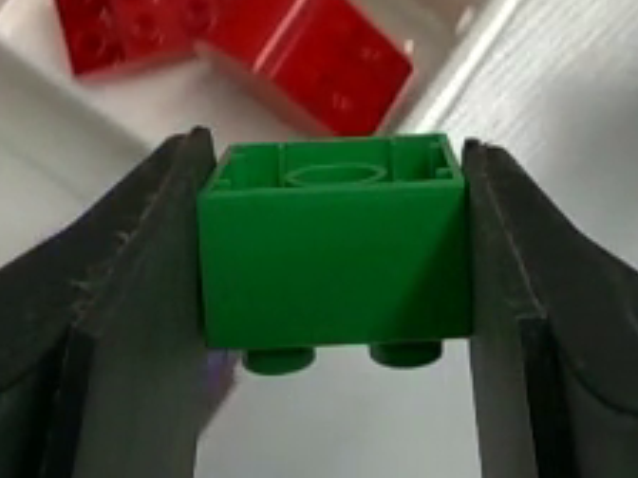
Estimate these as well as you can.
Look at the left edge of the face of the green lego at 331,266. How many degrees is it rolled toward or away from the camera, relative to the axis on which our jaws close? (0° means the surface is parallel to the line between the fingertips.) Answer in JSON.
{"direction": "toward", "degrees": 1}
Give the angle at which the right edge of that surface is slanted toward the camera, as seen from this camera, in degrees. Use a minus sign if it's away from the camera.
2
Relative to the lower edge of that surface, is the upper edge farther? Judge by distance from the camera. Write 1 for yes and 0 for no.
0
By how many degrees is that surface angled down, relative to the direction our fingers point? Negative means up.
-44
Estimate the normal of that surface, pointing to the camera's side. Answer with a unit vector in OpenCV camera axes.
(-0.04, 0.28, -0.96)
